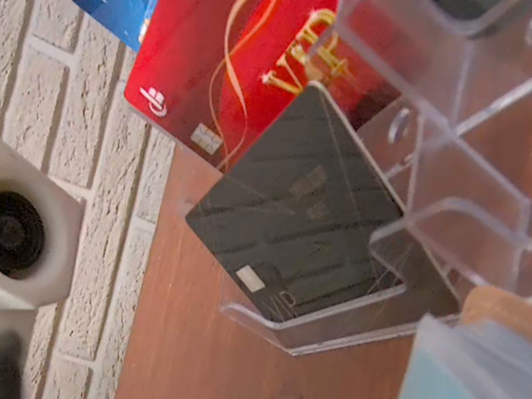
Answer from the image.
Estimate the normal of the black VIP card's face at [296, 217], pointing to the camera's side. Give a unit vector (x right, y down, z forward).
x=-0.63, y=0.58, z=-0.52

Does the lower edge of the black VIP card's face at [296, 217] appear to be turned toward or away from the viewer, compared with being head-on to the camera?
away from the viewer

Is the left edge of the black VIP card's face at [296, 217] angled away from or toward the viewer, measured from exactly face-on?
away from the viewer

